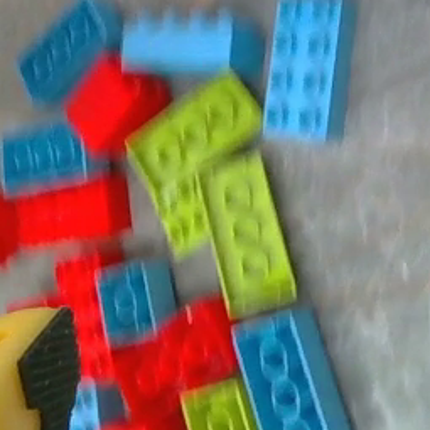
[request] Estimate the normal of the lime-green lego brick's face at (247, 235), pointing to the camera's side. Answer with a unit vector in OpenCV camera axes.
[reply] [-0.48, 0.03, -0.87]
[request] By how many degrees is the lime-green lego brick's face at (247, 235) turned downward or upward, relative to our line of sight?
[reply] Down by 3 degrees.
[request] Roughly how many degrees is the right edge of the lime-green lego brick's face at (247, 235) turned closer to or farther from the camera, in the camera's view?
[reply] Closer by 26 degrees.
